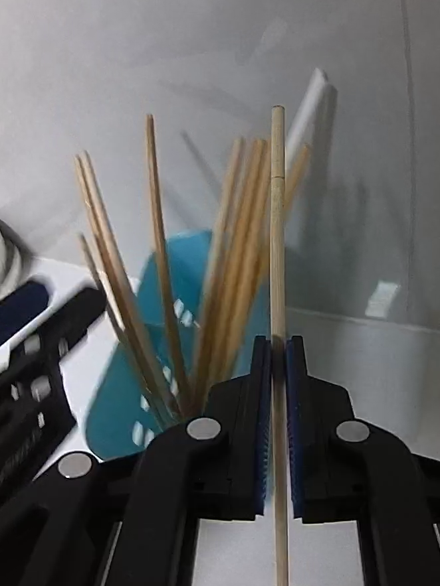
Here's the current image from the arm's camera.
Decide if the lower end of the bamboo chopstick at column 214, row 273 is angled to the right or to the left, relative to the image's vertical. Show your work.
Ends: lower column 193, row 409; upper column 239, row 138
Result: to the left
